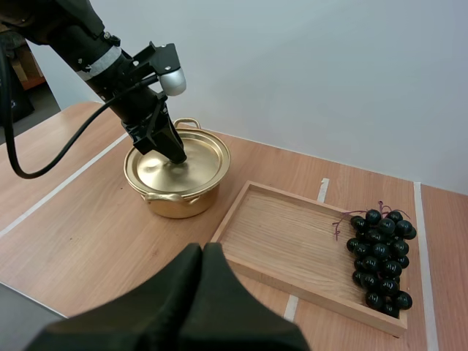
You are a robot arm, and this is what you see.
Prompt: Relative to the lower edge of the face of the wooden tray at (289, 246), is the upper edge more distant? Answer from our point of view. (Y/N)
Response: Y

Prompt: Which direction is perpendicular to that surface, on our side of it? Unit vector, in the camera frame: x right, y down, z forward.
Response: x=0.01, y=-0.74, z=-0.67

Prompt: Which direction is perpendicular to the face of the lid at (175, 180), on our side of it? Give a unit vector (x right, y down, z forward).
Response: x=0.01, y=-0.74, z=-0.67

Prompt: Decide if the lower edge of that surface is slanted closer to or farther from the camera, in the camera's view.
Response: closer

